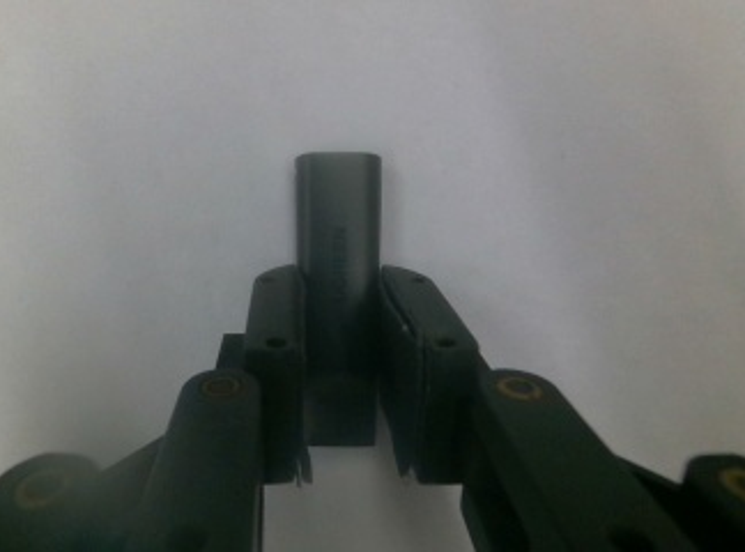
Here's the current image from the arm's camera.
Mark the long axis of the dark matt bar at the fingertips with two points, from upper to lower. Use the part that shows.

[342, 154] and [342, 446]

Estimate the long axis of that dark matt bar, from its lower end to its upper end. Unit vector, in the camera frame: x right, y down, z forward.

(0.00, -1.00, -0.01)

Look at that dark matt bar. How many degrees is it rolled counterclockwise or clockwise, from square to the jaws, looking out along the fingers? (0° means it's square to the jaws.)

0°

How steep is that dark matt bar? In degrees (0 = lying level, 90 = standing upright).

4°

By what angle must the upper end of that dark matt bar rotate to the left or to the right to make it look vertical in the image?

0°

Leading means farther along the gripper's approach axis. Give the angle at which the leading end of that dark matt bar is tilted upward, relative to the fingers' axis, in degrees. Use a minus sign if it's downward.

73

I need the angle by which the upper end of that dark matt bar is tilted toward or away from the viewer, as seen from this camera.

Toward by 4°

